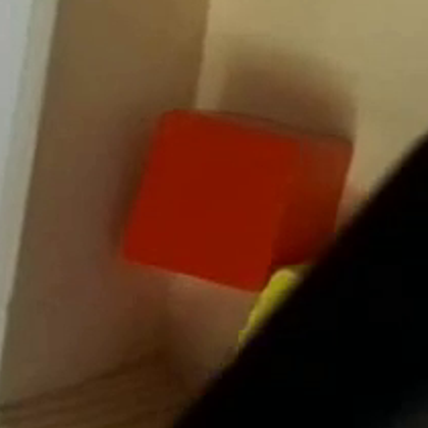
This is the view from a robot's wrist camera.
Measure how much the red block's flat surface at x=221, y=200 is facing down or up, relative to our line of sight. Up by 1 degree.
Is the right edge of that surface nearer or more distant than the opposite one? Nearer.
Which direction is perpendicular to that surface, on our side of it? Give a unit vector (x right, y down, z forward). x=-0.31, y=0.00, z=-0.95
